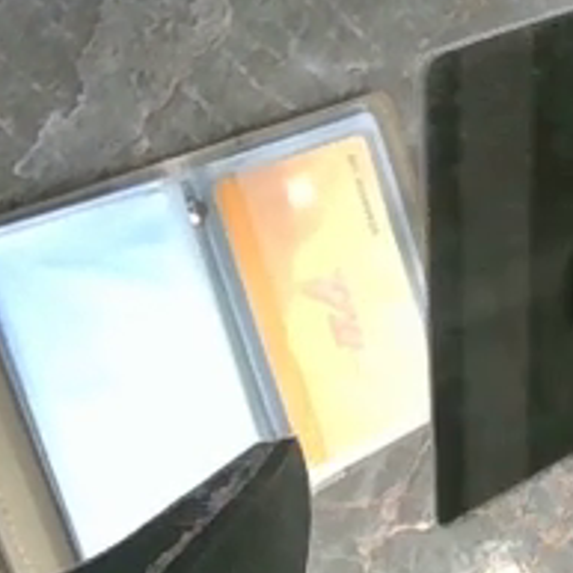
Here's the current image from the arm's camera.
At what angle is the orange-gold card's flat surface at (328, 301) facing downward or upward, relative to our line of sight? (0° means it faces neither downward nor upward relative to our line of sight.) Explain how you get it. Normal (right, down, forward): x=0.59, y=-0.04, z=-0.81
Result: up by 2°
